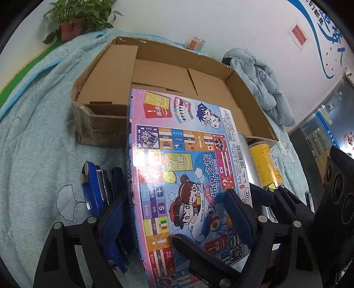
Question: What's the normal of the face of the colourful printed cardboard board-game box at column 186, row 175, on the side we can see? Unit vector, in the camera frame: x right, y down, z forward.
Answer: x=0.40, y=-0.37, z=-0.84

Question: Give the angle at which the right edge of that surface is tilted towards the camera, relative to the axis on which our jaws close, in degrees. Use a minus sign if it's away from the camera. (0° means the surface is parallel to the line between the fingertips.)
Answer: -23

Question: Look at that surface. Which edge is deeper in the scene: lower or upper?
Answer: Upper.

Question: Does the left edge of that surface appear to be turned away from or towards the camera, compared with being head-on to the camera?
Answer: Towards.

